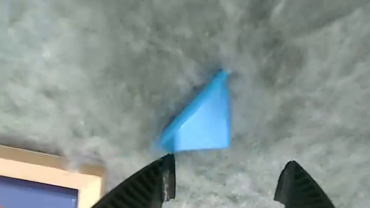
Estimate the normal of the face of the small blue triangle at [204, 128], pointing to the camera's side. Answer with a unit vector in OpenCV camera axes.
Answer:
[-0.09, 0.36, -0.93]
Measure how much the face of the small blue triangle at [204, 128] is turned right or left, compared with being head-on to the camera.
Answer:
2° left.
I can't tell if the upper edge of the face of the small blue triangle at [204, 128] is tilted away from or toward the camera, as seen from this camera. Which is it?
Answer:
Toward the camera.
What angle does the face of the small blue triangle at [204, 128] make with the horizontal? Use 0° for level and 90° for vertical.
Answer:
3°.
